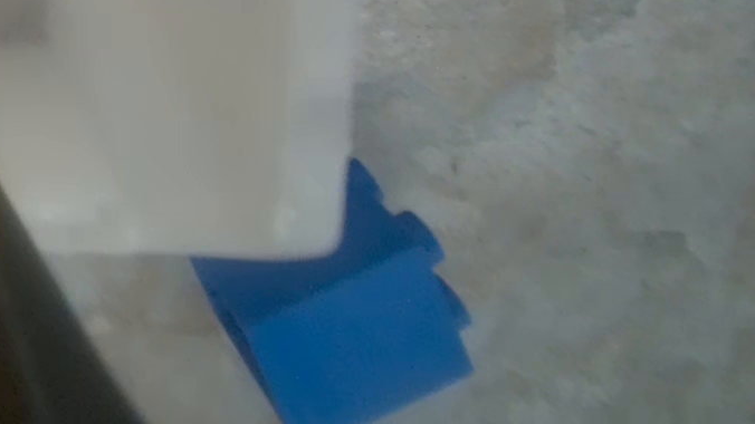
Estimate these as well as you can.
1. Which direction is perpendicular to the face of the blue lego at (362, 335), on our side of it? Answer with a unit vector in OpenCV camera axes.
x=0.53, y=0.52, z=-0.66
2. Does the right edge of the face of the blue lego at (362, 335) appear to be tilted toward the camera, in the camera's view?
no
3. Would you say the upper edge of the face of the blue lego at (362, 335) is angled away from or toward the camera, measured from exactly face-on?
toward
